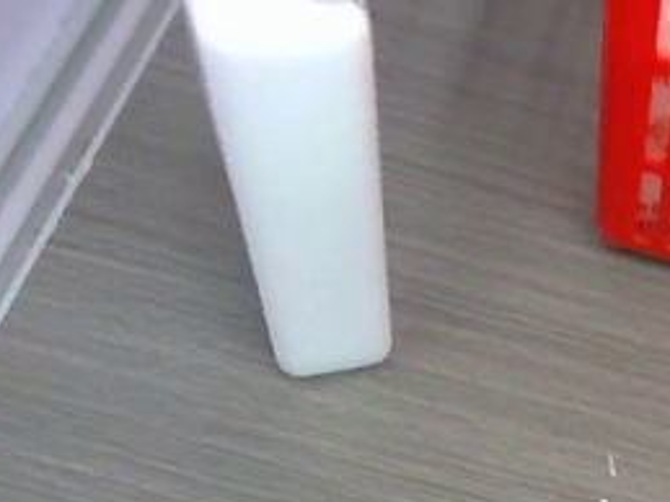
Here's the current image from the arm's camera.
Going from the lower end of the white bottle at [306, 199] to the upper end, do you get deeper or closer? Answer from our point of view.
closer
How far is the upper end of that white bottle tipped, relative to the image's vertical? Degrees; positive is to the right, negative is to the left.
-10
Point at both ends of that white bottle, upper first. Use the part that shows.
[272, 0] and [336, 373]
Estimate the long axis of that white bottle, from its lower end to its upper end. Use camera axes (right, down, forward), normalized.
(-0.06, -0.63, -0.78)
